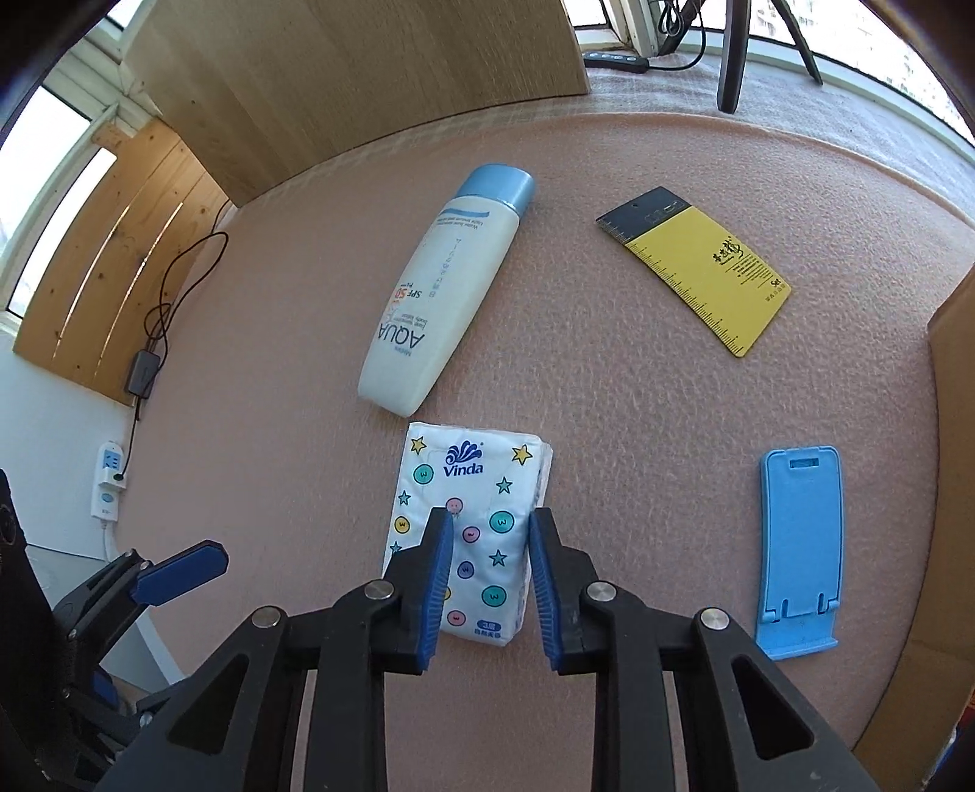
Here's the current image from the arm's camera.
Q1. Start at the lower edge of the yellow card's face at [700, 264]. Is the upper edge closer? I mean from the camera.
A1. nope

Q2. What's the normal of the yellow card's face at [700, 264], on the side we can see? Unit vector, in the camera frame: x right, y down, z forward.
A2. [-0.38, -0.34, -0.86]

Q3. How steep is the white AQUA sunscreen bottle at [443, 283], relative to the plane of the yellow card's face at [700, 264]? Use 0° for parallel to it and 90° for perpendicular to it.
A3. 3 degrees

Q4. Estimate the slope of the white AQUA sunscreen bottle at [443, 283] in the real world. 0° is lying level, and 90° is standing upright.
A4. 3 degrees

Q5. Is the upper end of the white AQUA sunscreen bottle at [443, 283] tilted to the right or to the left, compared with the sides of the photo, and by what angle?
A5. 28 degrees right

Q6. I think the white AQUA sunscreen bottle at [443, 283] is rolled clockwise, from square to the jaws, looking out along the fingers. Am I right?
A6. yep

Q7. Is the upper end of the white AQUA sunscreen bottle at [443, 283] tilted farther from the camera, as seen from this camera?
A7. yep

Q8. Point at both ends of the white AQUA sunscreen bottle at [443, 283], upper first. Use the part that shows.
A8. [511, 164] and [383, 407]

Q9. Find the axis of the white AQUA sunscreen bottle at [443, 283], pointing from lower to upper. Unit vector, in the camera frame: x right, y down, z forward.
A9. [0.40, -0.91, 0.11]

